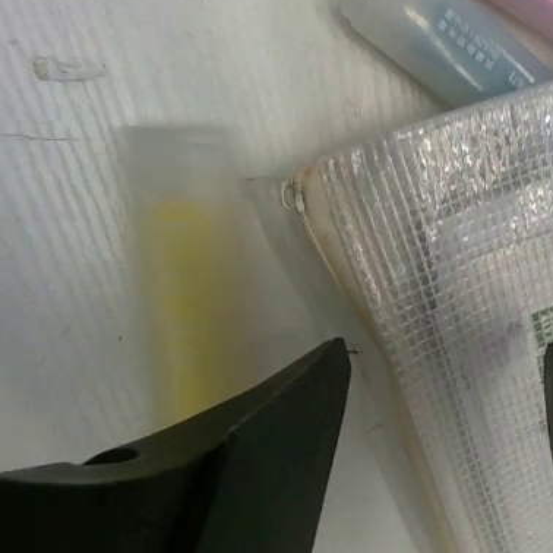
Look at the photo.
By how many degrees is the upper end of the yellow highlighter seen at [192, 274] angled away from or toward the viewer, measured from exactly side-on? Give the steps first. Ends: upper [186, 126]; lower [199, 420]
Axis, lower to upper (right, down, forward): (0.00, -0.97, -0.25)
Result: toward the viewer by 15°
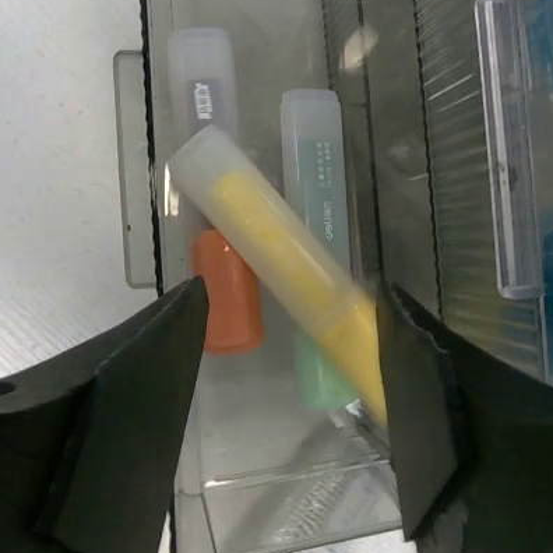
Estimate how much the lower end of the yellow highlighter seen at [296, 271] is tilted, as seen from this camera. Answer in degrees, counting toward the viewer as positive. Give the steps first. Ends: lower [405, 406]; upper [189, 139]
Axis, upper to lower (right, down, forward): (0.63, 0.78, -0.05)
Result: 2
